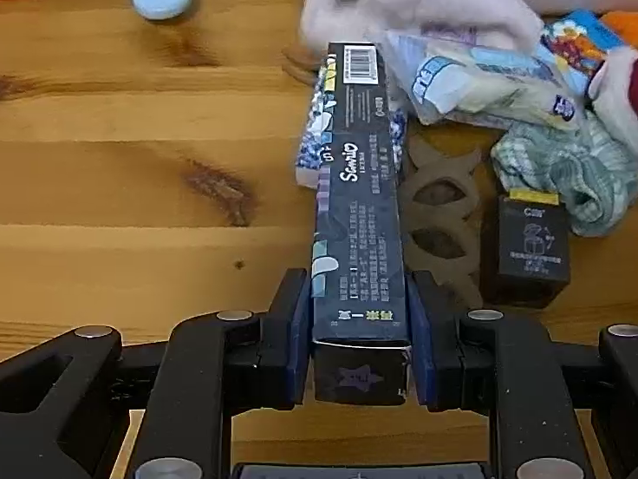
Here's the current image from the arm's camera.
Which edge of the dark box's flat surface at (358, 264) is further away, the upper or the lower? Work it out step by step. Normal (right, down, forward): [-0.06, -0.65, -0.76]
Result: upper
